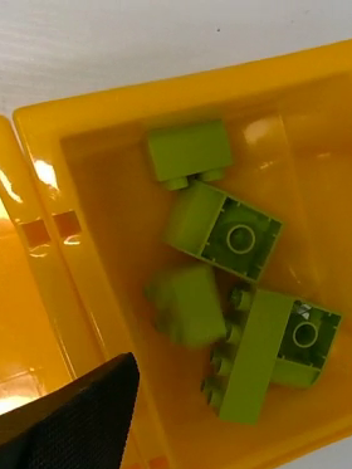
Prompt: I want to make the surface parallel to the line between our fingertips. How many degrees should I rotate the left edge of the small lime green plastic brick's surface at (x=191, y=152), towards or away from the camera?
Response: Turn it away from the camera by 22°.

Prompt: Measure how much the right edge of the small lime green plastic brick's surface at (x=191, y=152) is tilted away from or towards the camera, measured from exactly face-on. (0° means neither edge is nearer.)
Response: Away from the camera by 13°.

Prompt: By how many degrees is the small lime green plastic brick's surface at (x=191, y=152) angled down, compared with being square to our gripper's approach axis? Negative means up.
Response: -29

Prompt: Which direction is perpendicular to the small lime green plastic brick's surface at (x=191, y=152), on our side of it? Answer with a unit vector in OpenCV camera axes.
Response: x=0.20, y=0.22, z=-0.95

